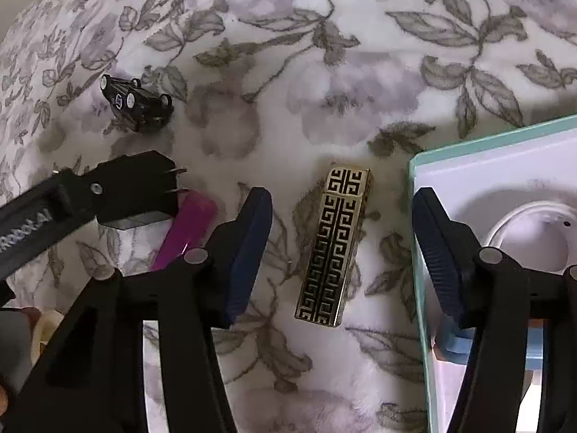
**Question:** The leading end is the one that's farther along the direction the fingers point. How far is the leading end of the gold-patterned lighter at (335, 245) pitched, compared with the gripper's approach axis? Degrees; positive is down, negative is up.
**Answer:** -52

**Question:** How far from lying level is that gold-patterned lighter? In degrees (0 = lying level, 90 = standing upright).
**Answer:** 0 deg

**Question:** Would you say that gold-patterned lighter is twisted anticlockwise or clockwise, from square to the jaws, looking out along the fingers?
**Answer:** clockwise

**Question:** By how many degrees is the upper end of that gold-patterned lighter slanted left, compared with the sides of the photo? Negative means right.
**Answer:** -12

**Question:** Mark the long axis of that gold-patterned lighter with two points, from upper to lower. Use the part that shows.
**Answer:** (352, 165) and (317, 325)

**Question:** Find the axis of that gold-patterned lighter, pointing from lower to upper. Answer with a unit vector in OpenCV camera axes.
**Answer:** [0.24, -0.97, 0.04]

